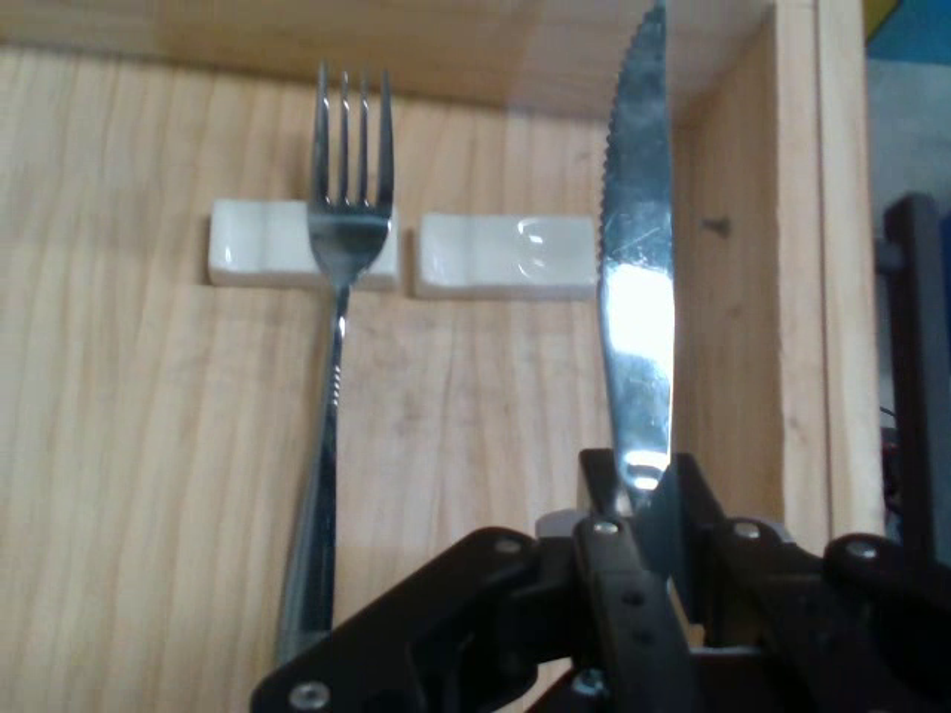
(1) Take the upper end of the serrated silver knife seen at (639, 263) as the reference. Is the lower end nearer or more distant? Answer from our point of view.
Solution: Nearer.
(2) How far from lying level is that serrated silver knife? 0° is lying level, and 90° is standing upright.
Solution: 11 deg.
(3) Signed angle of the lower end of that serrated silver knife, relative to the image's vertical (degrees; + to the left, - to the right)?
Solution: 0
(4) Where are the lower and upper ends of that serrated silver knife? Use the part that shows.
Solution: (641, 508) and (638, 2)
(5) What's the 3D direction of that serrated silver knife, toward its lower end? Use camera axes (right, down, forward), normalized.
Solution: x=-0.01, y=1.00, z=-0.09
